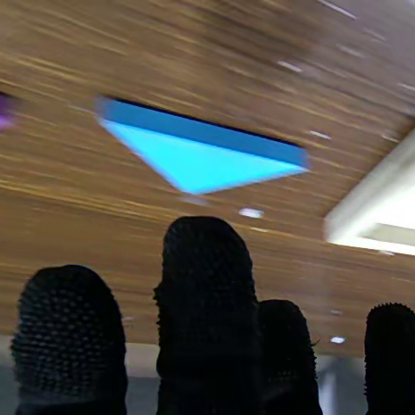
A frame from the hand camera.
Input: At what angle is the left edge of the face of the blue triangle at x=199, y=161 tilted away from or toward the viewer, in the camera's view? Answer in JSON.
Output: {"direction": "away", "degrees": 2}
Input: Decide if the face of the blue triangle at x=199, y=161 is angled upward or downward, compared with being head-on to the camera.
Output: down
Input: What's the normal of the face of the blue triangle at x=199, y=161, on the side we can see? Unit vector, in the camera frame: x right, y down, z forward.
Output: x=-0.01, y=0.88, z=-0.48
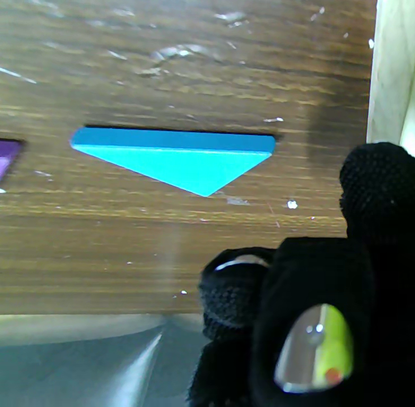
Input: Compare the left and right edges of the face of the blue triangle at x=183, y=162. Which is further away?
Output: the left edge
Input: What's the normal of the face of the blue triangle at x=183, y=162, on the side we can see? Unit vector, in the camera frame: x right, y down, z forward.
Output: x=-0.18, y=0.87, z=-0.46
